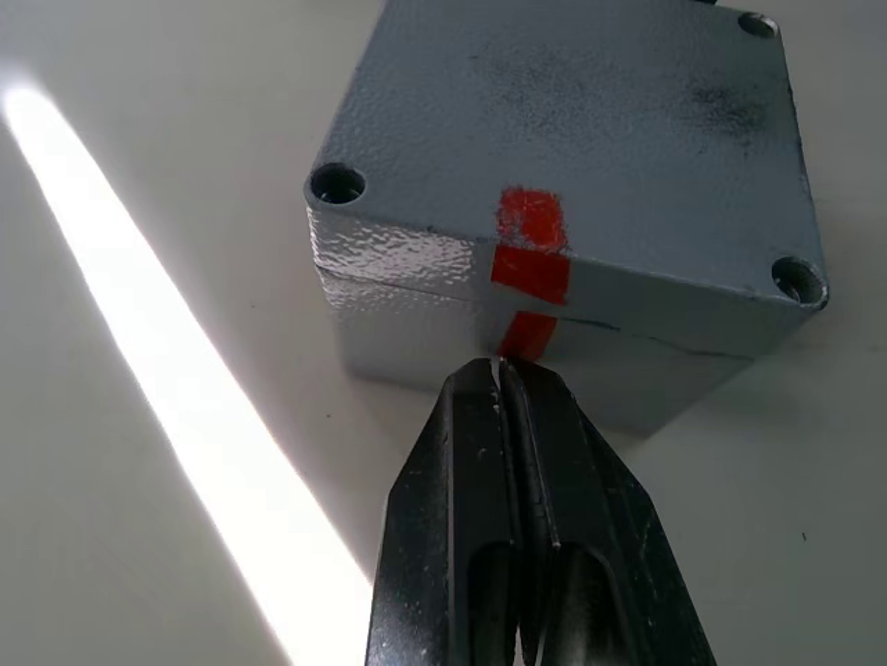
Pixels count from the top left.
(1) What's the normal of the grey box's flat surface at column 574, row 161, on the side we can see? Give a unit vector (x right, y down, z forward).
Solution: [0.09, -0.48, -0.87]
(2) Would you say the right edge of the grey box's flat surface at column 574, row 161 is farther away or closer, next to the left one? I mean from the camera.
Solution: Farther away.
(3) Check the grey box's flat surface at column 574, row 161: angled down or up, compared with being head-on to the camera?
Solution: Up.
